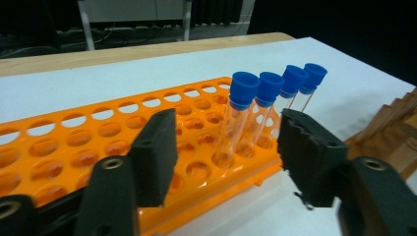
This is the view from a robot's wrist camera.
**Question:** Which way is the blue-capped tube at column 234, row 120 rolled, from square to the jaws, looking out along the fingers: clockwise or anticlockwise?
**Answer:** clockwise

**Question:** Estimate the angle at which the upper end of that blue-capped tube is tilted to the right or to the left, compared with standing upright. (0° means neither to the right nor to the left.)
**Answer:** 0 degrees

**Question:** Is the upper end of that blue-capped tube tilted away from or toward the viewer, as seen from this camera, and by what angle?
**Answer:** toward the viewer by 45 degrees

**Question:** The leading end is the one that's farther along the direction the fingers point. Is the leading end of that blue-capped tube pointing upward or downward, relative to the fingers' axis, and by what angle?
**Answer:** downward by 64 degrees

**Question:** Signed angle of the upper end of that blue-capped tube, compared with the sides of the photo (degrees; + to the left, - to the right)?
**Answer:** -17

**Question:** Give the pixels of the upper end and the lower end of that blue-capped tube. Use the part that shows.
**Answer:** column 248, row 73 and column 220, row 167

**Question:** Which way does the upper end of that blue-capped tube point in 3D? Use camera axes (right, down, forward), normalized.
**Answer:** (0.13, -0.72, -0.69)

